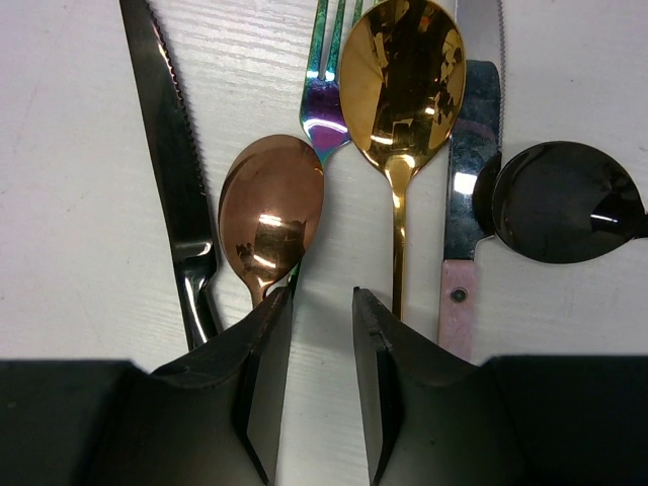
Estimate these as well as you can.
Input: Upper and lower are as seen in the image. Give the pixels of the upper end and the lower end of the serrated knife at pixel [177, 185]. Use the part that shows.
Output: [142, 0] and [209, 344]
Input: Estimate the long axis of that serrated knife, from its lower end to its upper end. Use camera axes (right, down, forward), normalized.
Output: [-0.15, -0.98, -0.14]
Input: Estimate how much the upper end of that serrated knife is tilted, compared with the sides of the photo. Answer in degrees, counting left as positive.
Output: 11
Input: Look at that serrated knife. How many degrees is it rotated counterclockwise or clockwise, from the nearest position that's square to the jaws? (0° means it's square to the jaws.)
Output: Counterclockwise by 11 degrees.
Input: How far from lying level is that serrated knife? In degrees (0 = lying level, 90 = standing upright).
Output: 1 degree.
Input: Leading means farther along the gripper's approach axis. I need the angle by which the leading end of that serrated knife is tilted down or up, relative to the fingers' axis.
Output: Up by 49 degrees.
